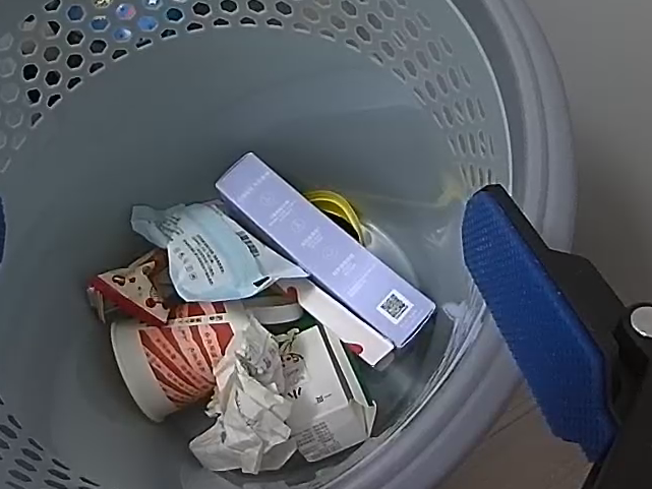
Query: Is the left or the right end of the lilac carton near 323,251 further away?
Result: left
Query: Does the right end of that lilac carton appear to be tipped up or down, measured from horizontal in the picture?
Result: down
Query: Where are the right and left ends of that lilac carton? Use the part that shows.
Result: 419,330 and 227,168
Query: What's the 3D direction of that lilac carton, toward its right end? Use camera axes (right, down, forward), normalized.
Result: (0.74, 0.63, -0.24)
